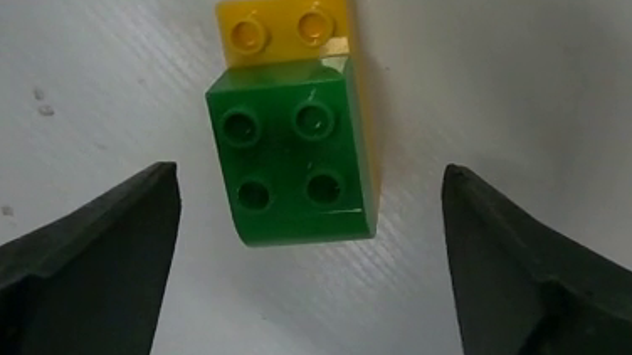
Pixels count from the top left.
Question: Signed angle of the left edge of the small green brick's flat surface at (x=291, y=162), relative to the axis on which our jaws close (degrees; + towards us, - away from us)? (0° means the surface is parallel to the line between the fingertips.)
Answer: -3

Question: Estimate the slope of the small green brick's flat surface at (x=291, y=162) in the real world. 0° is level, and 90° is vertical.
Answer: 3°.

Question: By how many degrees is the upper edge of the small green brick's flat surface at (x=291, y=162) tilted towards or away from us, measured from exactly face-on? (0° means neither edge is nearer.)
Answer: 25° towards.

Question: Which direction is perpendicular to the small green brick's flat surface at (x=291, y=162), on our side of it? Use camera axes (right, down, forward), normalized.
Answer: x=-0.09, y=0.45, z=-0.89

